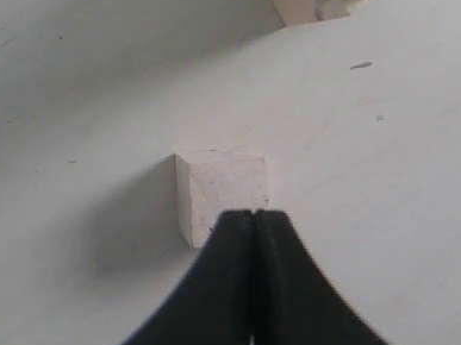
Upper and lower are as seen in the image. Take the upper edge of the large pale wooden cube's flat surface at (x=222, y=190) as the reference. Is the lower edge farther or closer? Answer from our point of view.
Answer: Farther
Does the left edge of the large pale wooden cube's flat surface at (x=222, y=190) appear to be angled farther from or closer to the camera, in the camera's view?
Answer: Closer
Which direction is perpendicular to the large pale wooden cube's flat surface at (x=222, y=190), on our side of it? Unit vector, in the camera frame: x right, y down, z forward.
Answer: (0.24, 0.13, -0.96)
